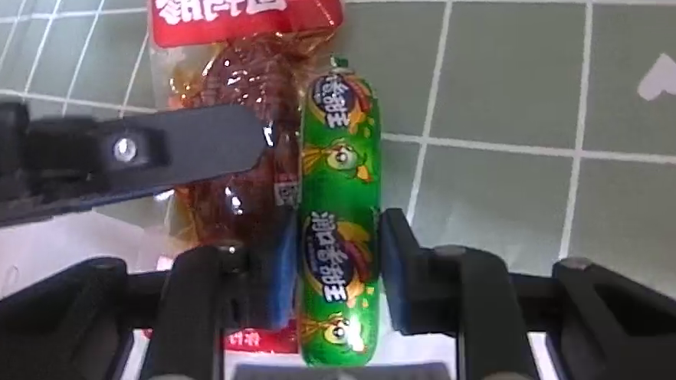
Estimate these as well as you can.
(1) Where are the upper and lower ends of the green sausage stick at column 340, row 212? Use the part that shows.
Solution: column 339, row 57 and column 341, row 365
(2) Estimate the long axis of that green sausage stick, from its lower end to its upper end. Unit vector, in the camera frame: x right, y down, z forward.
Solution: x=0.00, y=-0.98, z=0.17
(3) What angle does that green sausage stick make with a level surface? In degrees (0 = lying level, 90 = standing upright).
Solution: 3 degrees.
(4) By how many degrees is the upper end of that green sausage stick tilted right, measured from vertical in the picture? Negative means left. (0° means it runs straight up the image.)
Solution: 0
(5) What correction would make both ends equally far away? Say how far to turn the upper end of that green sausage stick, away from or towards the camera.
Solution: Turn it towards the camera by 8 degrees.
